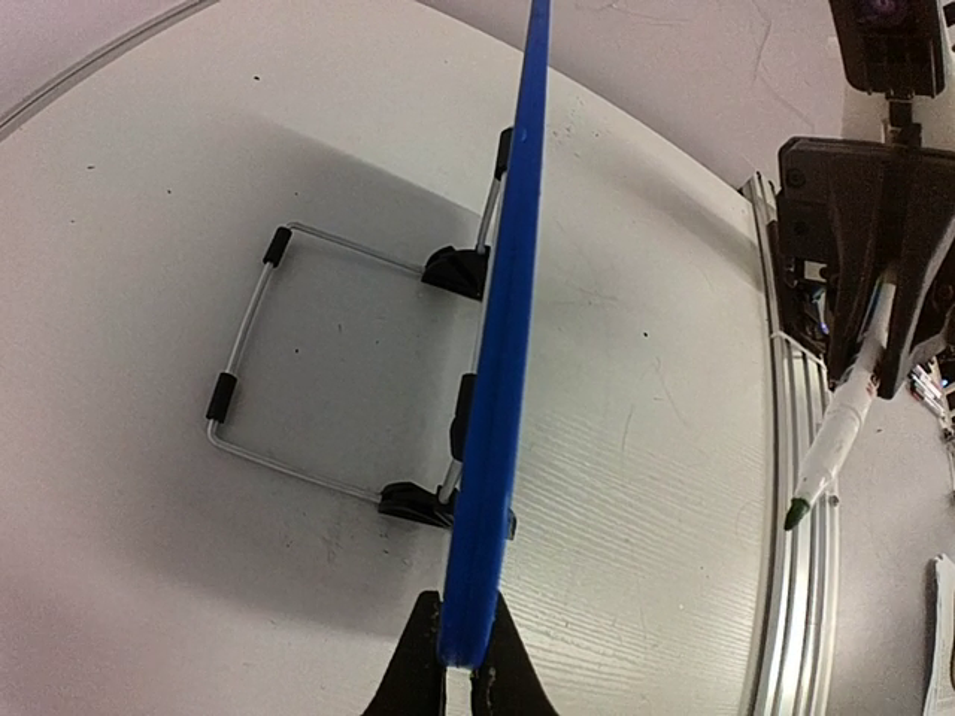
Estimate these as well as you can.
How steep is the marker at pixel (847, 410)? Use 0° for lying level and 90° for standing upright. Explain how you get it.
Ends: lower (786, 530); upper (894, 282)
Axis, upper to lower (right, down, forward): x=-0.72, y=0.57, z=-0.40
Up: x=0.37, y=-0.45, z=-0.81
Result: 12°
